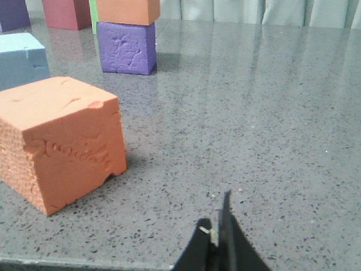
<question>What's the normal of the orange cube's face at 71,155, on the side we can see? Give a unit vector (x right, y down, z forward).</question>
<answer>x=0.74, y=0.32, z=-0.60</answer>
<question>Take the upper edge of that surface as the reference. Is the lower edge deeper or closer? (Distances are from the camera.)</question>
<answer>deeper</answer>
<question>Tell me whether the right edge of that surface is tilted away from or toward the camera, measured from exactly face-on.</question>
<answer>away</answer>
